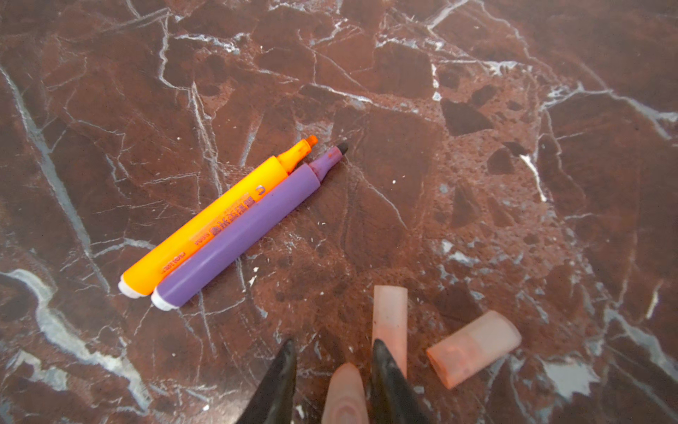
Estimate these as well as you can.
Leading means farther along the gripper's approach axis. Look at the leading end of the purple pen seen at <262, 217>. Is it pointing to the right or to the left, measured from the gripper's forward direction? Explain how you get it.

Ends: right <347, 145>; left <156, 307>
Axis, left to right (right, down, forward): (0.75, -0.64, 0.18)
Fingers: (-0.04, -0.44, 0.90)
Result: To the right

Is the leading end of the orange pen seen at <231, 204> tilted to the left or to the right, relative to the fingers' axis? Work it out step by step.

Ends: right <317, 138>; left <120, 291>
Axis, left to right (right, down, forward): (0.77, -0.61, 0.19)
Fingers: (-0.04, -0.44, 0.90)
Result: To the right

